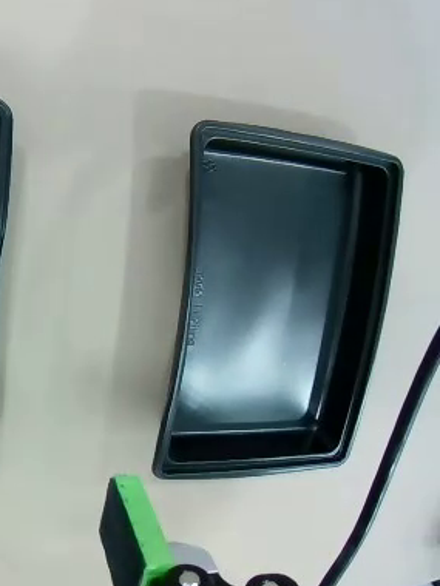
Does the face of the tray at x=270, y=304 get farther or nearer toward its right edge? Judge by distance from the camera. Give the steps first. Normal (right, down, forward): (0.41, 0.26, -0.88)
Result: farther
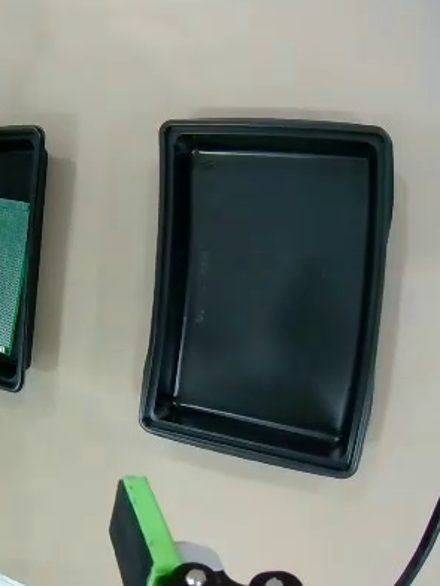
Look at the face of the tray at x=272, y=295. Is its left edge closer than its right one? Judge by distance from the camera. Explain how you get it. Normal (right, down, forward): (-0.24, 0.04, -0.97)
Result: no
